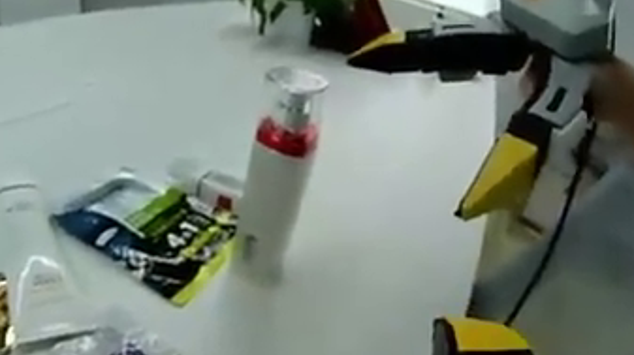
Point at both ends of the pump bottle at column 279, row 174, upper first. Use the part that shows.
column 298, row 67 and column 254, row 280

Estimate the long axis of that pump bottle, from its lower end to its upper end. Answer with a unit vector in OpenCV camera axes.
(0.22, -0.87, -0.44)

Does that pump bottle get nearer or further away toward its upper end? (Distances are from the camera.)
Nearer

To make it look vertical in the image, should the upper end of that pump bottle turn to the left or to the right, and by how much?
Turn it to the left by 12 deg

